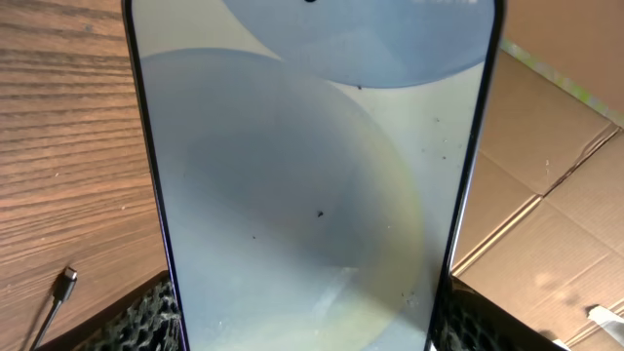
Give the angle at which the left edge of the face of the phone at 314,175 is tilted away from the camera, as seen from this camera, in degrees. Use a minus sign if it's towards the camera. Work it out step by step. Normal (right, down, forward): x=-0.06, y=0.33, z=-0.94
Result: 3
